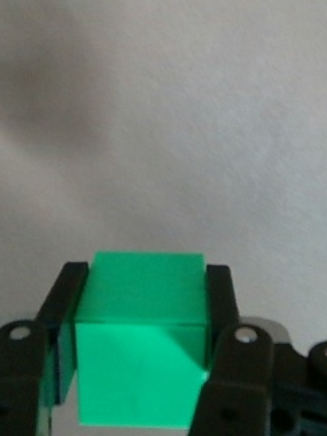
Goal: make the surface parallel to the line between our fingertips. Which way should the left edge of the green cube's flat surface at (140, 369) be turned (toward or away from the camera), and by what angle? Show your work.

Normal (right, down, forward): (-0.03, 0.37, -0.93)
Line between the fingertips: (1.00, -0.02, -0.04)
Result: 0°

